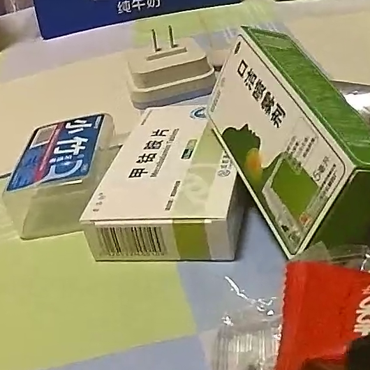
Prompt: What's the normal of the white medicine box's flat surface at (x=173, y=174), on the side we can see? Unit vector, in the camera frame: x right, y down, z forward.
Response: [-0.16, -0.83, -0.54]

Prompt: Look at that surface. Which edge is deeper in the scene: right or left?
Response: the left edge

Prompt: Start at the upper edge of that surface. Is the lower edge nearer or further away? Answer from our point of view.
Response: nearer

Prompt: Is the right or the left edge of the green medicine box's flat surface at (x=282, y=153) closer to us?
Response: the right edge

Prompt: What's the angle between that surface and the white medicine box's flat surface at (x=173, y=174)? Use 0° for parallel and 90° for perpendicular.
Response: 67 degrees

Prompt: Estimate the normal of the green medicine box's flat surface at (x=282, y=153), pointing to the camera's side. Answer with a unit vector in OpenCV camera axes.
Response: [-0.90, -0.03, -0.43]

